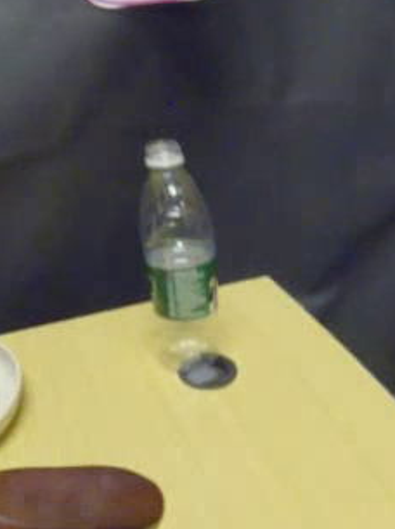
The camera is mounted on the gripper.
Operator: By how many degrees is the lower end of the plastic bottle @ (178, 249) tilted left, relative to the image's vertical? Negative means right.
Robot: -7
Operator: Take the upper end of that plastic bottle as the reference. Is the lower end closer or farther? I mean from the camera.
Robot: Farther
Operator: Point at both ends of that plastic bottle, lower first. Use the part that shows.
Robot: (189, 361) and (160, 139)
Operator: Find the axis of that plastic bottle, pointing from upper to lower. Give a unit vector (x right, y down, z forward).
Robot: [0.08, 0.98, 0.20]
